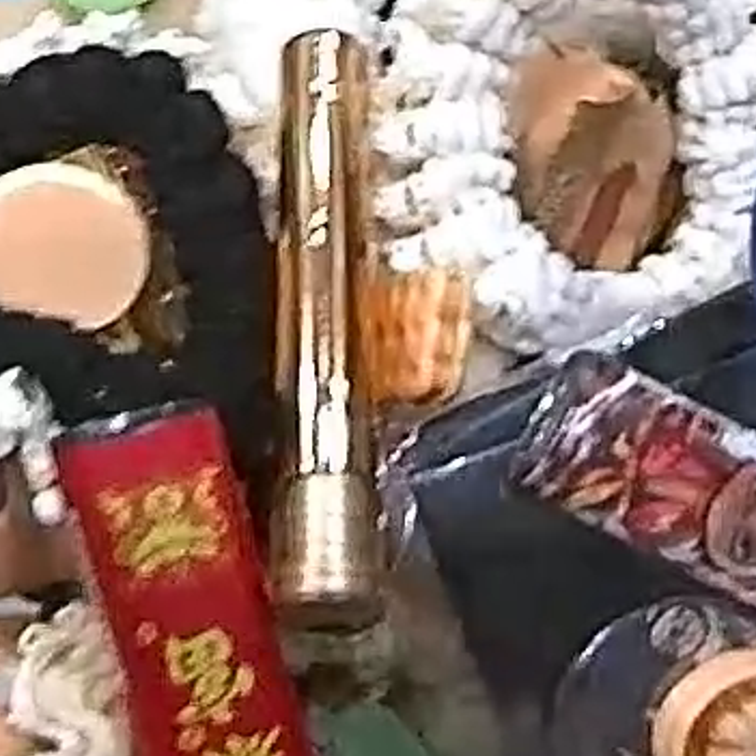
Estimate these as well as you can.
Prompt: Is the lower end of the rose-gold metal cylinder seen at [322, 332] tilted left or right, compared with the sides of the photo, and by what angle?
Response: right by 1 deg

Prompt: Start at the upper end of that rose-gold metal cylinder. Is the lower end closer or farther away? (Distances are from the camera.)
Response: closer

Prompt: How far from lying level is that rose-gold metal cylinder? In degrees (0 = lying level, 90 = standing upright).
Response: 4 deg

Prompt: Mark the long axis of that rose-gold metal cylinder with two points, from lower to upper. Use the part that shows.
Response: [325, 630] and [316, 31]

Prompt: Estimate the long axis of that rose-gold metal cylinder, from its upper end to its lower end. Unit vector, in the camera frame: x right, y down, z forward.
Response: [0.04, 0.91, -0.41]

